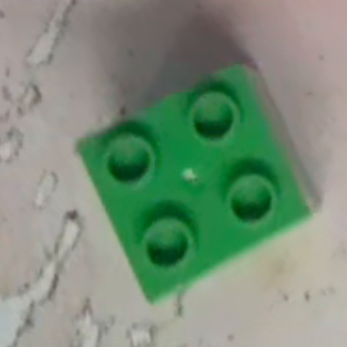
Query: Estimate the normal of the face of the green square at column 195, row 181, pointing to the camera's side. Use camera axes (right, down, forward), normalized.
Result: (-0.20, 0.02, -0.98)
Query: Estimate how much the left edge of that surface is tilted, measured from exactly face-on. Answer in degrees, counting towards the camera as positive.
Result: -10
